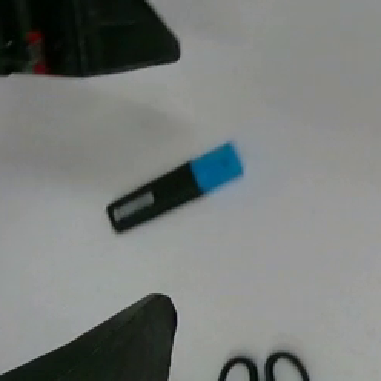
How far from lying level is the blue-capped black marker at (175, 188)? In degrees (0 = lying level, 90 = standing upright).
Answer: 3°
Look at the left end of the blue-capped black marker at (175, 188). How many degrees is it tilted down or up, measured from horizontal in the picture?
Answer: 26° down
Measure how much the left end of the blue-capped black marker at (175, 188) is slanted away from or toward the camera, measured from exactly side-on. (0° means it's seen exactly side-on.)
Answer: 17° away
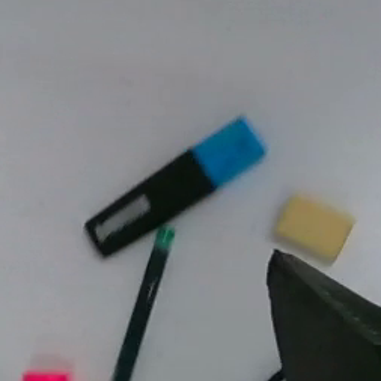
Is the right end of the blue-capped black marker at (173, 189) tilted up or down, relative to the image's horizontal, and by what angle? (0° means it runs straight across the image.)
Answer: 34° up
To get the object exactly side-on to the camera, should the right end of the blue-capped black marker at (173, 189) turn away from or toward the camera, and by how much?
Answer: turn it 5° away from the camera
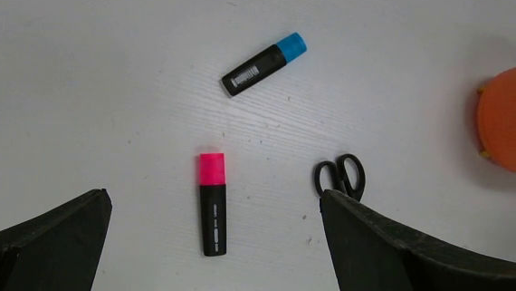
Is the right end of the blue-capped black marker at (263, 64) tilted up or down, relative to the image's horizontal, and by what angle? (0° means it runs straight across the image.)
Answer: 33° up
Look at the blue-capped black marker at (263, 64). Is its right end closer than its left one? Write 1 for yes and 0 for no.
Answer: 0
